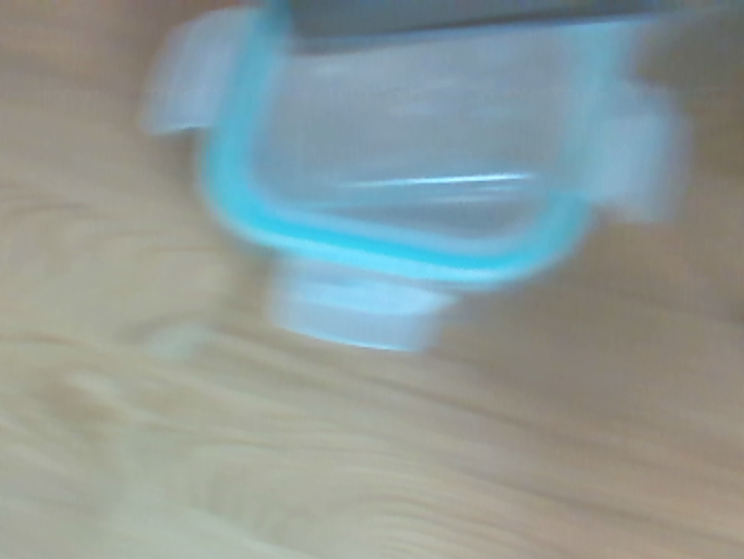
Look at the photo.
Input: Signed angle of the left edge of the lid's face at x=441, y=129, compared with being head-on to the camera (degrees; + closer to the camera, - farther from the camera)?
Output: 7
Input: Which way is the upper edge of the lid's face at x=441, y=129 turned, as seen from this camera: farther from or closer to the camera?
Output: farther
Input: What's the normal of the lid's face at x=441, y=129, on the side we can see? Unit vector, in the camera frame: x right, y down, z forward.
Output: (0.06, -0.47, -0.88)
